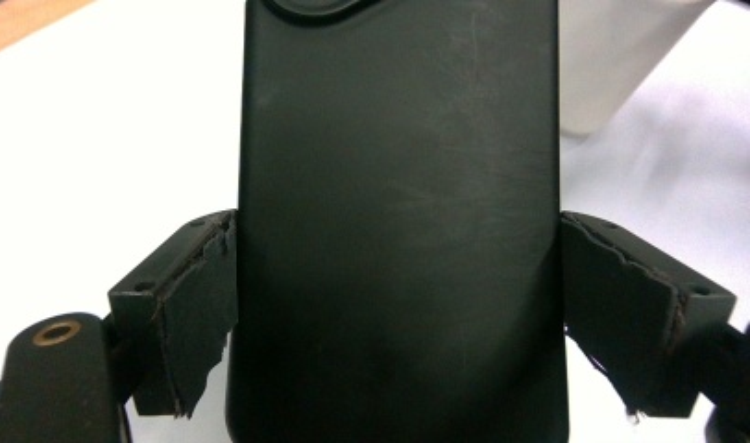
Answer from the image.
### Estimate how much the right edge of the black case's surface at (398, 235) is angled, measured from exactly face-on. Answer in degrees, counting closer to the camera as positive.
-3

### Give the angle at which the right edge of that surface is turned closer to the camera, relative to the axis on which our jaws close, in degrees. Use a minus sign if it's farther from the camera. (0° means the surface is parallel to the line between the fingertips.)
3

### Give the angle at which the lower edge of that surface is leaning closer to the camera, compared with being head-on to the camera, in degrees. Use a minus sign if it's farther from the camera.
1

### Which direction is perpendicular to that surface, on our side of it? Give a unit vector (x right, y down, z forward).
x=-0.01, y=-0.05, z=-1.00

